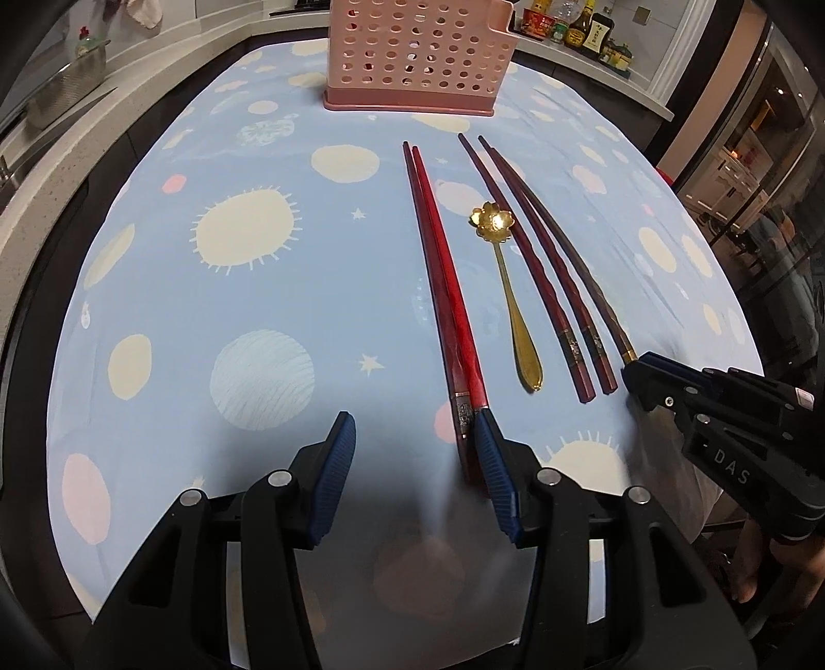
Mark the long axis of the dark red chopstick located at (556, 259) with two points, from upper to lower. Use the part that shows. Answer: (480, 135) and (611, 392)
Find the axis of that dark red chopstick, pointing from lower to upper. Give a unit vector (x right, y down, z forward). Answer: (-0.19, -0.89, 0.41)
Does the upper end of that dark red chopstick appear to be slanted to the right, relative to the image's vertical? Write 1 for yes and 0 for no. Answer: 0
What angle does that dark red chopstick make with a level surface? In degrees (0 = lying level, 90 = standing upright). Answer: 1°
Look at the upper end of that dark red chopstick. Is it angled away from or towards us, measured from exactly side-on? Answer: away
